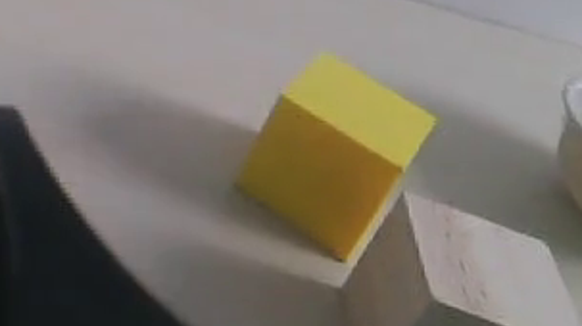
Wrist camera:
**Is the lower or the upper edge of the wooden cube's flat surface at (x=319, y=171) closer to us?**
upper

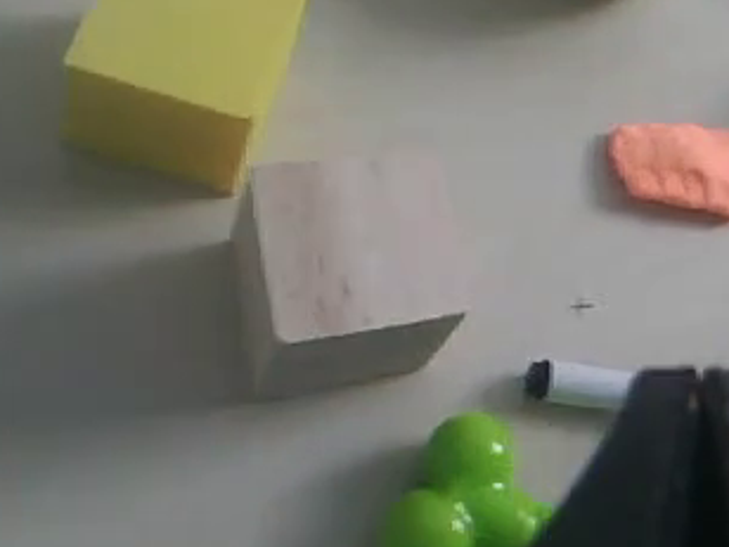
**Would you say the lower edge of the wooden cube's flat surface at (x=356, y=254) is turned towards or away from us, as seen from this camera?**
towards

